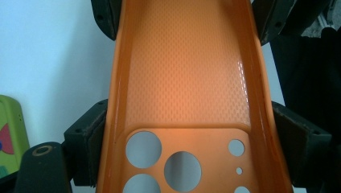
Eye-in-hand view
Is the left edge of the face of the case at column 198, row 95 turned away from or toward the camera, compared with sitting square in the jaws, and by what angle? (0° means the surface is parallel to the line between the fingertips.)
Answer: toward the camera by 1 degree
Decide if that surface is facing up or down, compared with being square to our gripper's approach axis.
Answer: up
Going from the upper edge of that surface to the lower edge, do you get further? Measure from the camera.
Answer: no
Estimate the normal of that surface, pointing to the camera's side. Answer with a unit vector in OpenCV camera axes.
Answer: x=0.02, y=-0.35, z=-0.94
